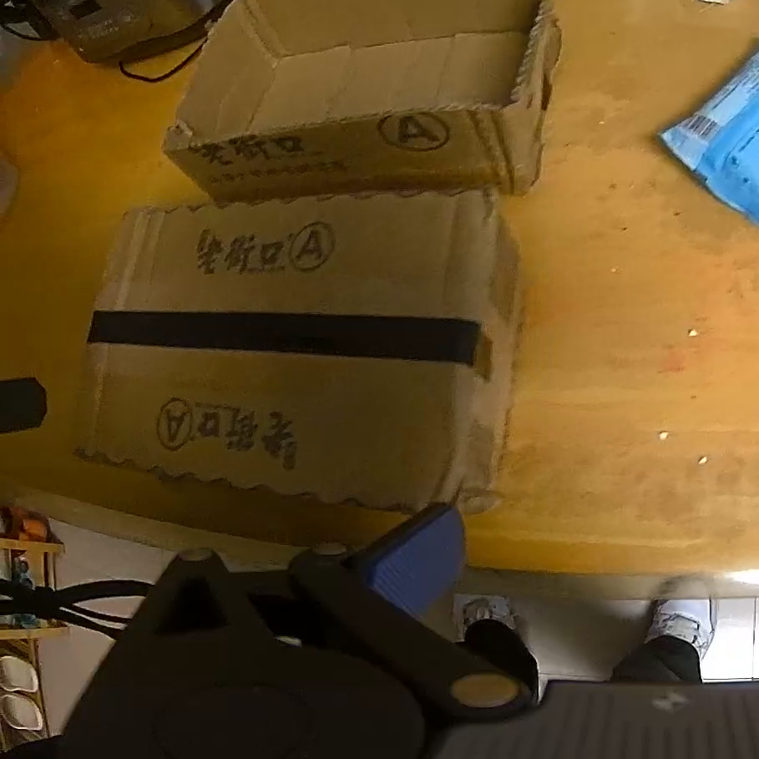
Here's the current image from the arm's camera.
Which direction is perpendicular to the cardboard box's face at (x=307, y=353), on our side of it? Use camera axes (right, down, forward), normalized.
[-0.38, -0.21, -0.90]
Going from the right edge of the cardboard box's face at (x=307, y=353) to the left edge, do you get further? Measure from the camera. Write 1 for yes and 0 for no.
1
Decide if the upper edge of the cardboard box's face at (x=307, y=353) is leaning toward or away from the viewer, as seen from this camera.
Away.
